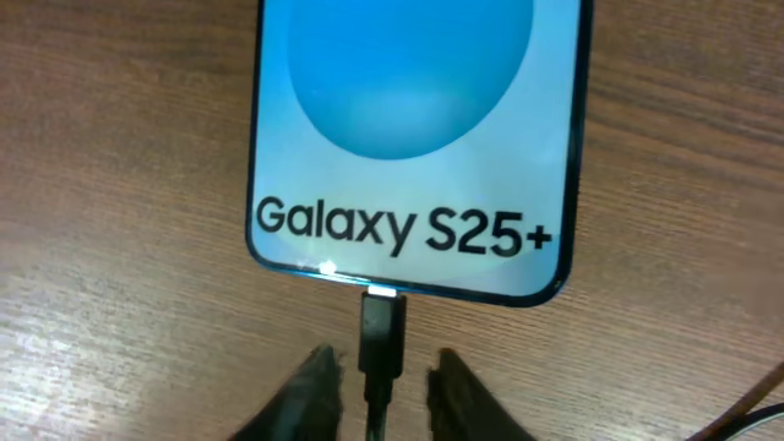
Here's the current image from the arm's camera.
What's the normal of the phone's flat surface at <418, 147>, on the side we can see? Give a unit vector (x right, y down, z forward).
x=-0.30, y=0.02, z=-0.95
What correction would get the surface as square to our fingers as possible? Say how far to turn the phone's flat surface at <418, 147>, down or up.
Turn it down by 23 deg.
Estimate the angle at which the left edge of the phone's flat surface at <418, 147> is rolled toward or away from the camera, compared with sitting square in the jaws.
Away by 18 deg.
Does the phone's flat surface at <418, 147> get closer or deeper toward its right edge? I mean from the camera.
Closer.
